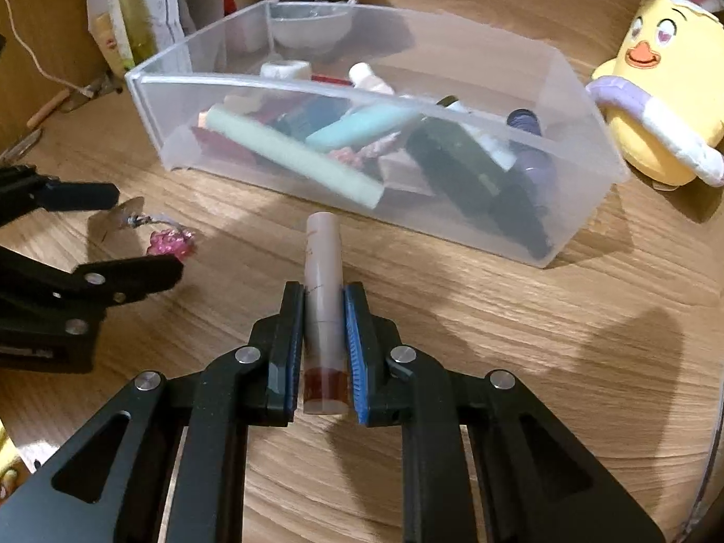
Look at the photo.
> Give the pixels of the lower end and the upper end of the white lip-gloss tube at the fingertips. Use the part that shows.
(327,416) and (321,212)
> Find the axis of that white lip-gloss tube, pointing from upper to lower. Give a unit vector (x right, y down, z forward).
x=0.10, y=0.82, z=-0.56
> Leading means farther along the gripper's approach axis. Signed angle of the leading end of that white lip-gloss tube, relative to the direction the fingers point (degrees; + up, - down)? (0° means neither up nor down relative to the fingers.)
30
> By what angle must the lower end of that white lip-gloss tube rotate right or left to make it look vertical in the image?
Turn it left by 2 degrees.
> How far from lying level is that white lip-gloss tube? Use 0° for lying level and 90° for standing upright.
3 degrees.
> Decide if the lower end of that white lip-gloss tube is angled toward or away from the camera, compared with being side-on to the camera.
Toward.
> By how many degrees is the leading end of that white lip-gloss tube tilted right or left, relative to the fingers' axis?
Left by 1 degree.
